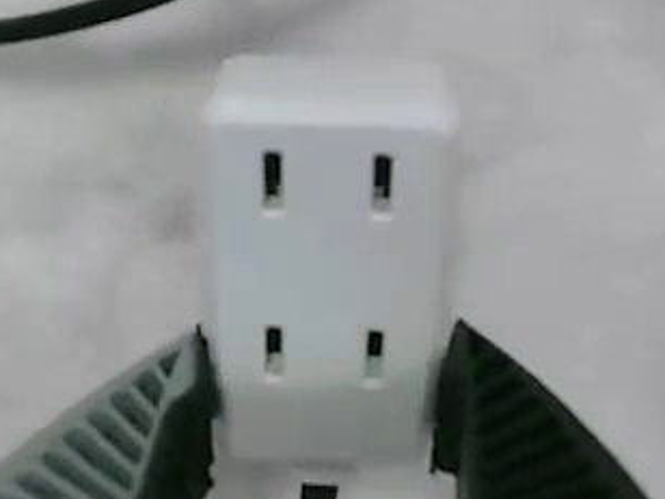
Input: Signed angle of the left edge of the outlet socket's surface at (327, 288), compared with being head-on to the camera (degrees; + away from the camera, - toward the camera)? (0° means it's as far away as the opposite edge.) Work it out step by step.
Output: Normal (right, down, forward): x=-0.02, y=0.44, z=-0.90
Result: 2
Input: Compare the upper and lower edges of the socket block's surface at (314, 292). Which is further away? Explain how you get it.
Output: Normal (right, down, forward): x=-0.02, y=0.44, z=-0.90
Result: lower
